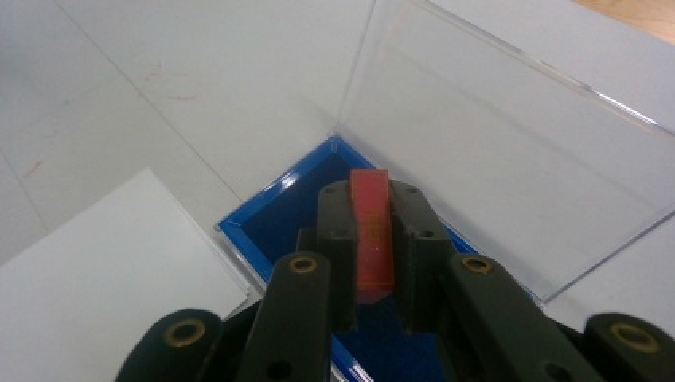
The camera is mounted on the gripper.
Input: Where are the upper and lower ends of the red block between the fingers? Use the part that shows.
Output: column 368, row 168 and column 380, row 302
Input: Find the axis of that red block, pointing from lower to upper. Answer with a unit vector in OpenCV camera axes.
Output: x=-0.03, y=-0.87, z=0.49
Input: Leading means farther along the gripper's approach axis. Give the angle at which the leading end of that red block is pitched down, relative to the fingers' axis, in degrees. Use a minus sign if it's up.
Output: -42
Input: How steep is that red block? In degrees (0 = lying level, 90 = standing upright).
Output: 1°.
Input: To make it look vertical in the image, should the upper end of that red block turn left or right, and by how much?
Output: Turn it 5° right.
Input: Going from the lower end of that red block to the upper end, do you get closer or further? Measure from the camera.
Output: Further.
